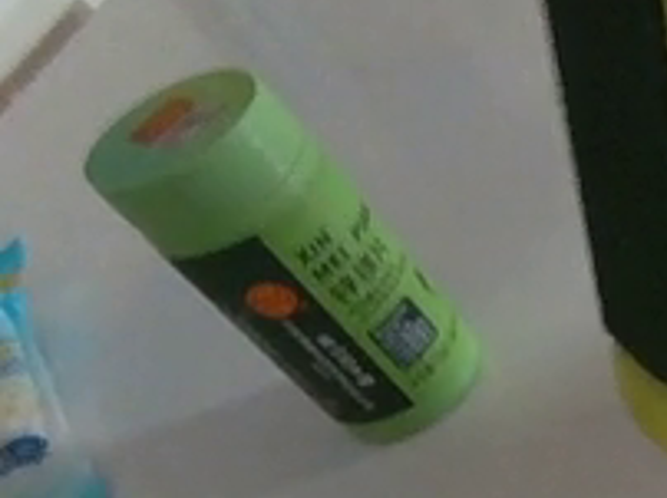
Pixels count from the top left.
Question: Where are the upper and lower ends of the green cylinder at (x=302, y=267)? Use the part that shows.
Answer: (x=145, y=99) and (x=441, y=417)

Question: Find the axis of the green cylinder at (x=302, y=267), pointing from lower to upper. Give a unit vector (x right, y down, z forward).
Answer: [-0.55, -0.70, -0.45]

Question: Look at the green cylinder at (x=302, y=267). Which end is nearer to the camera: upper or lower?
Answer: the upper end

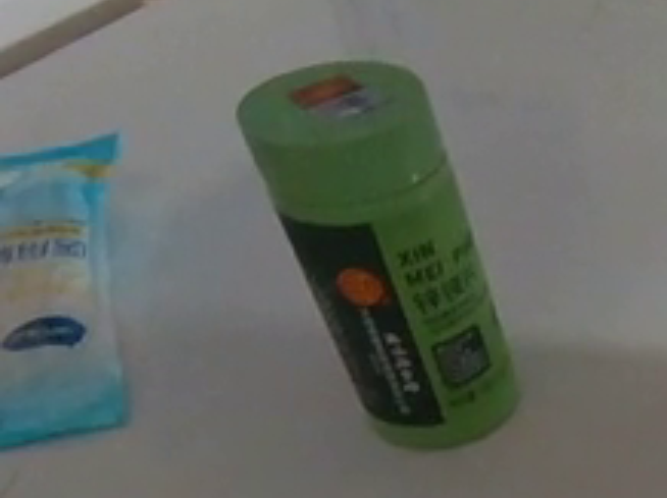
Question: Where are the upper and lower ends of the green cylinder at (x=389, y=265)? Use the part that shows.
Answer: (x=317, y=64) and (x=454, y=445)

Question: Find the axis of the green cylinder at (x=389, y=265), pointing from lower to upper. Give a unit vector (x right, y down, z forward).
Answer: [-0.27, -0.85, -0.45]

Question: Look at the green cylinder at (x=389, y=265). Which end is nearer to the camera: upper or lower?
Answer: the upper end

